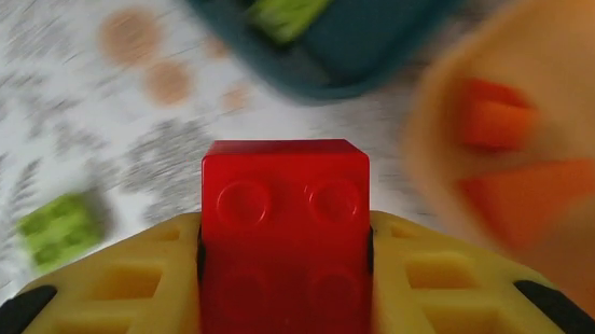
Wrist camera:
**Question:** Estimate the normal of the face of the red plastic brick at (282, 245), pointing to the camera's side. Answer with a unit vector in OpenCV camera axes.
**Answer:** [0.10, 0.02, -0.99]

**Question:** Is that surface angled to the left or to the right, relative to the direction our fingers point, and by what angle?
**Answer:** 4 deg to the right

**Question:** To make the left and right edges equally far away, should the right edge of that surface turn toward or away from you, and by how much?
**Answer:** Turn it 4 deg toward me

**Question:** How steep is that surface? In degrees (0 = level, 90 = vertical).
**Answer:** 7 deg

